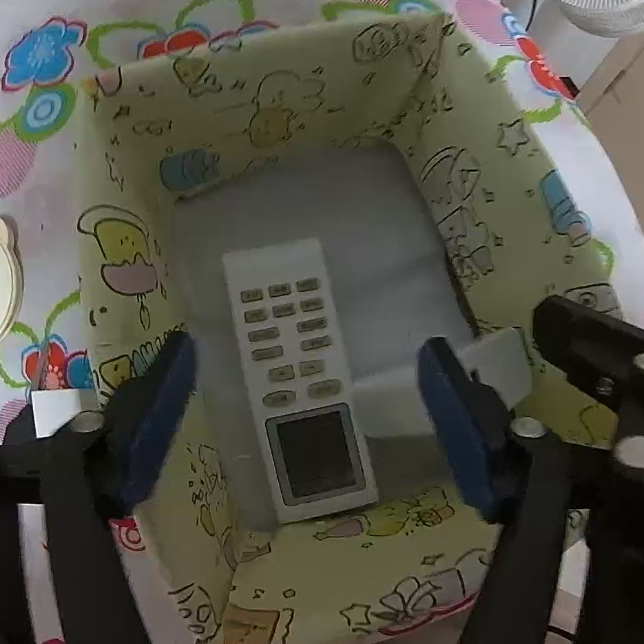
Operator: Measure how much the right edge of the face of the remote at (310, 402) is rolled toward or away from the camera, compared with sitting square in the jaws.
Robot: Away from the camera by 2°.
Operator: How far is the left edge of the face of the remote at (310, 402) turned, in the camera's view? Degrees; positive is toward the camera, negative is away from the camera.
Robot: 4
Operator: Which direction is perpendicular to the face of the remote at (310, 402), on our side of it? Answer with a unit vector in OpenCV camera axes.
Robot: x=0.10, y=-0.11, z=-0.99
